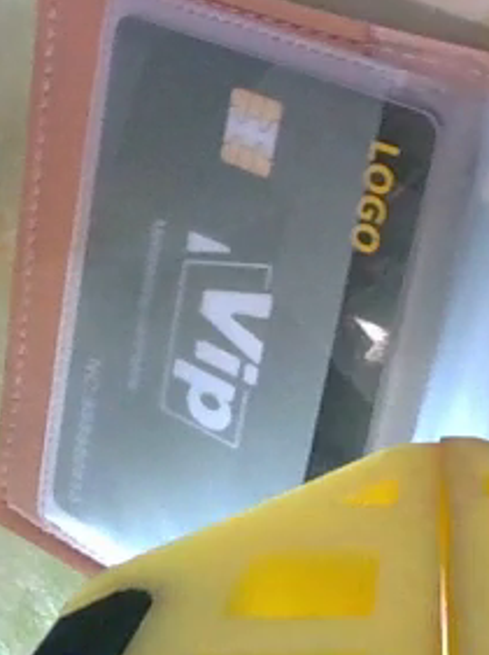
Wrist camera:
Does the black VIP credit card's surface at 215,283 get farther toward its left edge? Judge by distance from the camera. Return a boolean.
true
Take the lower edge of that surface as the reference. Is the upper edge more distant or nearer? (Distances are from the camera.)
nearer
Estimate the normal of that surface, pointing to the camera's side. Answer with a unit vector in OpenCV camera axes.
x=-0.60, y=0.30, z=-0.74
